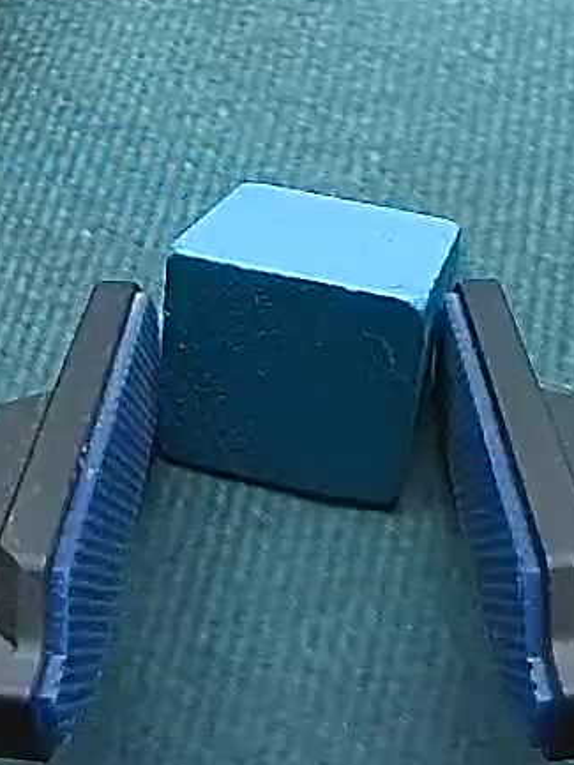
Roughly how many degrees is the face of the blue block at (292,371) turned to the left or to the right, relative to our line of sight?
Left by 17°
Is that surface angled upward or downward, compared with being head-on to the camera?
Down
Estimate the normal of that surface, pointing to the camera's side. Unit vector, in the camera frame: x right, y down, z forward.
(-0.26, 0.44, -0.86)
